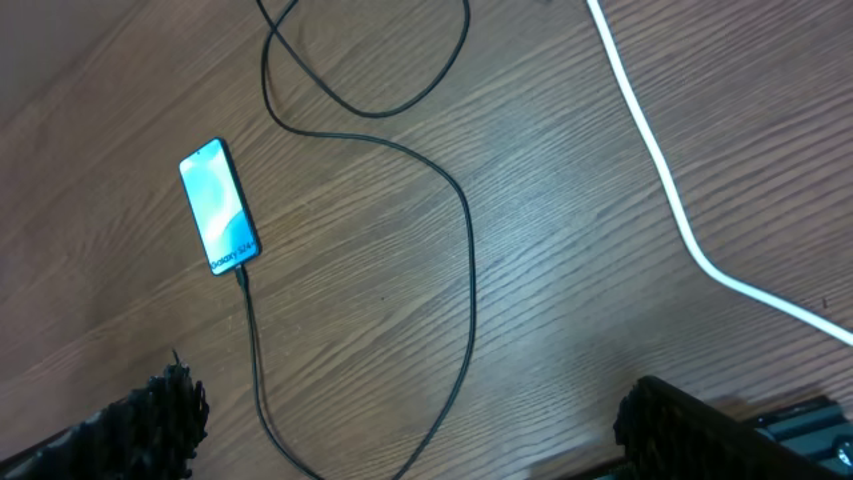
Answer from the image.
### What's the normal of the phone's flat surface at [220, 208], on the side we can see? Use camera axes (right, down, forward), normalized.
(-0.32, -0.03, -0.95)

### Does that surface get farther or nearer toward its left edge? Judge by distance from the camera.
Farther

